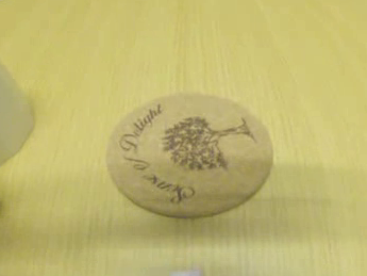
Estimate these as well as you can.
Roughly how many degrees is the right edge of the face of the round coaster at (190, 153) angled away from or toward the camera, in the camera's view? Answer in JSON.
{"direction": "none", "degrees": 0}
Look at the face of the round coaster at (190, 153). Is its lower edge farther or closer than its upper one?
closer
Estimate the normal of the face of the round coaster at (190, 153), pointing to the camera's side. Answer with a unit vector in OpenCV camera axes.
(-0.02, -0.63, -0.78)
